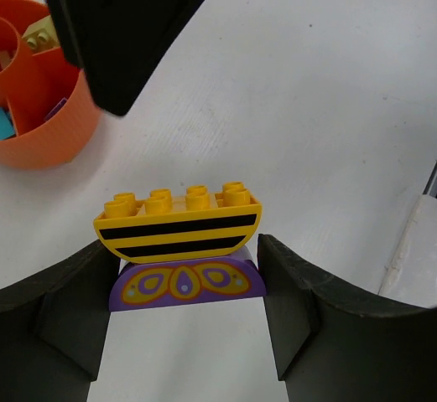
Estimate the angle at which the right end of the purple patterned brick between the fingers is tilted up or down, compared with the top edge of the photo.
up by 7 degrees
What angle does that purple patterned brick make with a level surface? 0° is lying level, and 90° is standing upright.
3 degrees
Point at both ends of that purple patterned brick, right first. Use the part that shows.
[263, 274] and [108, 292]
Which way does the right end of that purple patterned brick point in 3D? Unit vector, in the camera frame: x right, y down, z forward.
(0.99, -0.12, 0.05)
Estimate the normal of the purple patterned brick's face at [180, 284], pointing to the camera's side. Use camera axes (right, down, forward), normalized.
(0.06, 0.11, -0.99)
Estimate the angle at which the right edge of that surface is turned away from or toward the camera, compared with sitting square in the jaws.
away by 1 degree
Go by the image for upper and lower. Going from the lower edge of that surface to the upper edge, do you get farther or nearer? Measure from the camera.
nearer
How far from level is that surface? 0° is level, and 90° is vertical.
21 degrees
